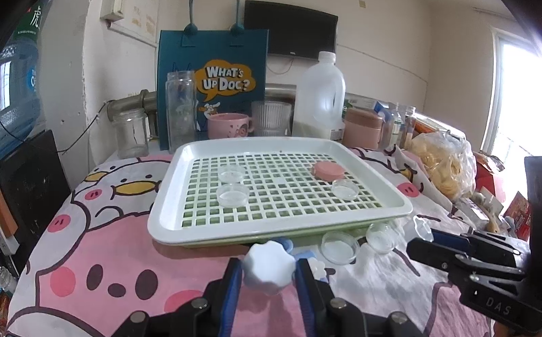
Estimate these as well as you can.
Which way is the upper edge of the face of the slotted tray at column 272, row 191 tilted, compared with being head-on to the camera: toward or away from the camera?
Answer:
away
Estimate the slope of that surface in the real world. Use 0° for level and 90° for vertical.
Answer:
2°
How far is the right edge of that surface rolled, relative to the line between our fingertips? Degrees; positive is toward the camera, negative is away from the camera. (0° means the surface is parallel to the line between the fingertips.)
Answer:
-2
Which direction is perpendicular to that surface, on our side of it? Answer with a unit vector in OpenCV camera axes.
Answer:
[0.06, -0.90, -0.44]
